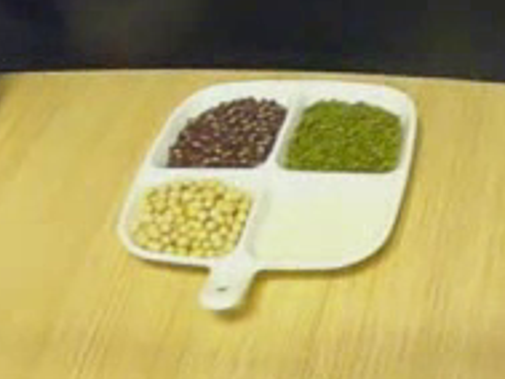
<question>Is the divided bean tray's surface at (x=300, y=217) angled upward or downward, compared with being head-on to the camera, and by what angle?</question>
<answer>42 degrees up</answer>
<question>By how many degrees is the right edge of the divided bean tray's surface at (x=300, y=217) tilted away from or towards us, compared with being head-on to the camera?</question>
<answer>9 degrees towards</answer>
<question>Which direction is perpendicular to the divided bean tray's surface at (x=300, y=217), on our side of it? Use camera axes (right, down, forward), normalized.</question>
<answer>x=-0.16, y=-0.69, z=-0.71</answer>
